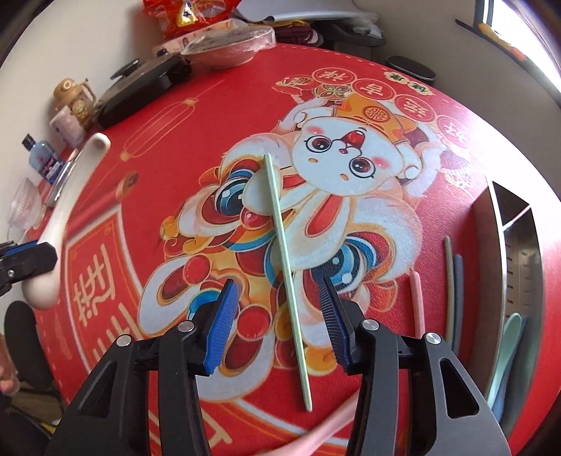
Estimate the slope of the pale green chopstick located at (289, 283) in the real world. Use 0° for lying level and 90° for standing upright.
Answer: 1 degree
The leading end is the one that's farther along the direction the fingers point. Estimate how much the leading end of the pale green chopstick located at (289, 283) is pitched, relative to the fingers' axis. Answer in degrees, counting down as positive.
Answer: -48
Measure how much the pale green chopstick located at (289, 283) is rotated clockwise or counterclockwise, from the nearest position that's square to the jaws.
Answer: 11 degrees counterclockwise
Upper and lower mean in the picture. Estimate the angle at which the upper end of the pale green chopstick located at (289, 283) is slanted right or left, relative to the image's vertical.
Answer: 9 degrees left
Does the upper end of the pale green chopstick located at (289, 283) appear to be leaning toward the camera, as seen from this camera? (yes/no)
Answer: no
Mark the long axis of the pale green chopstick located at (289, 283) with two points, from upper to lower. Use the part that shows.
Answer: (267, 153) and (309, 411)
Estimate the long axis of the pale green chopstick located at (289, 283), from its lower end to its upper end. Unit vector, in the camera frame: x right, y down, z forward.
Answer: (-0.14, -0.87, 0.47)
